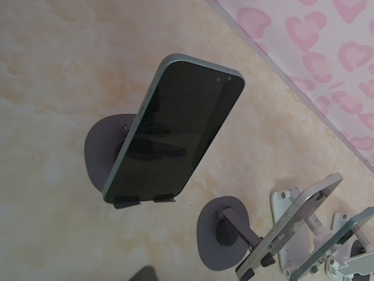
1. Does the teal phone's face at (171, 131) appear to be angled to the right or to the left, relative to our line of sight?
to the right
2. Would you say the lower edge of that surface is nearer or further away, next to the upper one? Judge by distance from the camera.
further away
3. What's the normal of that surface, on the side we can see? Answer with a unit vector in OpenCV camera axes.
[0.30, 0.71, -0.64]
